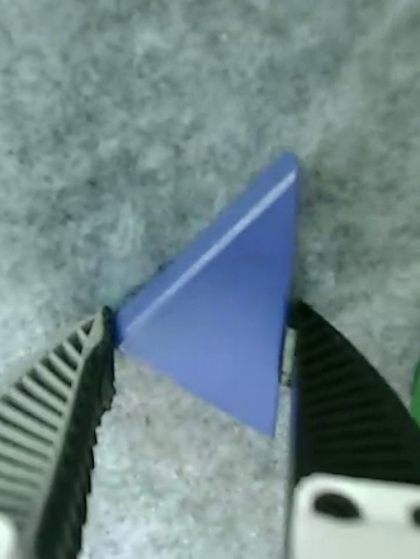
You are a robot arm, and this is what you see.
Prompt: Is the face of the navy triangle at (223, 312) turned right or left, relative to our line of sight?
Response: Right

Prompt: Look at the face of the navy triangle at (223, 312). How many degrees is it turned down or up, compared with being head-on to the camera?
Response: 37 deg down

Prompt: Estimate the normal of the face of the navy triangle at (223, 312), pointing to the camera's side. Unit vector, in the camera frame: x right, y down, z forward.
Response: [0.13, 0.54, -0.83]

